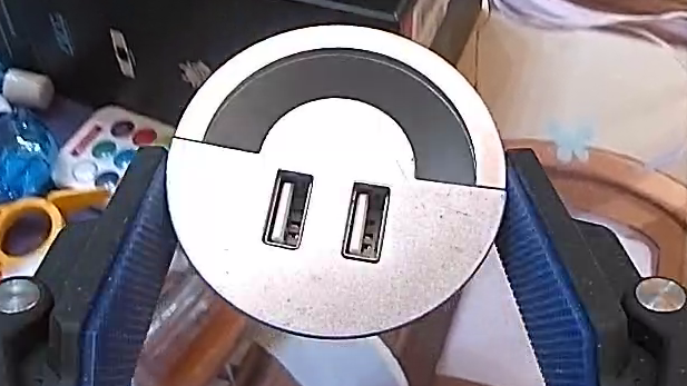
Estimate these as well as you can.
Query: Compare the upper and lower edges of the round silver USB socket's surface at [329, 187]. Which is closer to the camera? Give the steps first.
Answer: Normal (right, down, forward): (0.02, -0.40, -0.92)
Result: The lower edge
